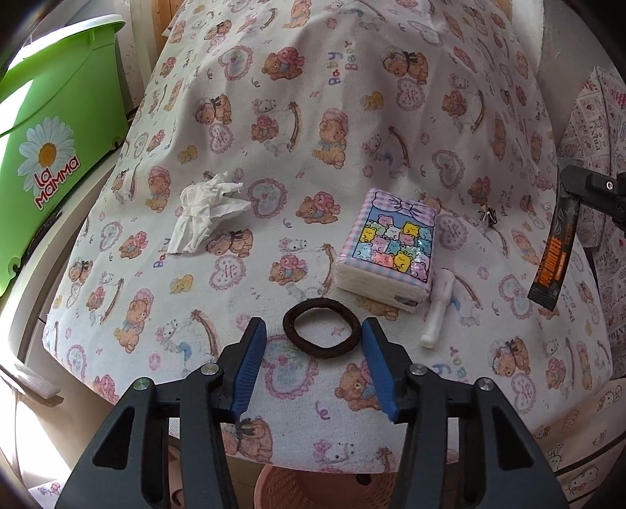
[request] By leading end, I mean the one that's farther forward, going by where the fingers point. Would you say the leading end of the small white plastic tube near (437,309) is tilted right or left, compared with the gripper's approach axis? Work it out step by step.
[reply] Ends: upper (446,269); lower (426,348)
Axis, lower to upper (right, down, forward): x=0.47, y=-0.72, z=0.51
Fingers: x=-0.02, y=-0.24, z=0.97
Result: Right
